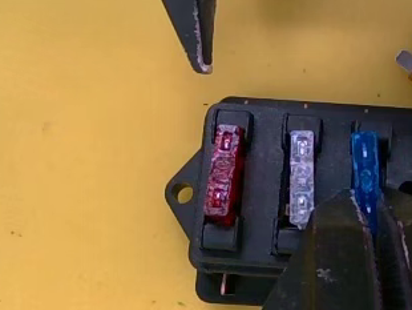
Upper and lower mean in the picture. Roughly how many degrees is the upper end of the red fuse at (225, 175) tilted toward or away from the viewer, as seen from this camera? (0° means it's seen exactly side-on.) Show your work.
Ends: upper (232, 125); lower (218, 225)
Axis, lower to upper (right, down, forward): x=0.14, y=-0.95, z=0.28
Result: Away by 14 degrees.
